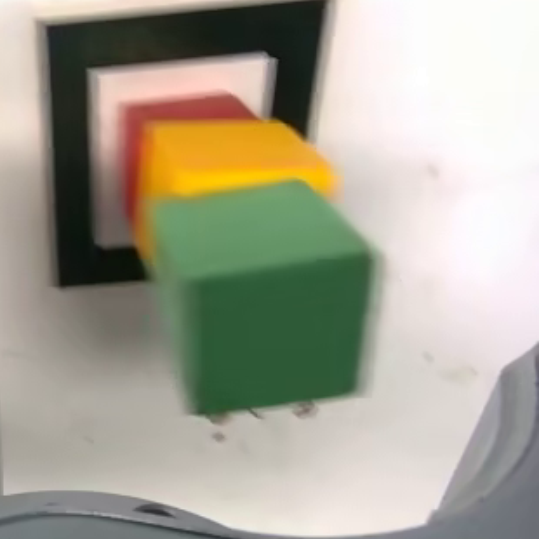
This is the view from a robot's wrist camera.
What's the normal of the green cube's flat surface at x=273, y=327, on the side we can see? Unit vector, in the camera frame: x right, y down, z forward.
(0.32, 0.50, -0.81)

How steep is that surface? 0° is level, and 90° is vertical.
1°

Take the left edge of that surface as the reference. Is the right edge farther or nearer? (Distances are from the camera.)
farther

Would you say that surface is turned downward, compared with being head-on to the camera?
yes

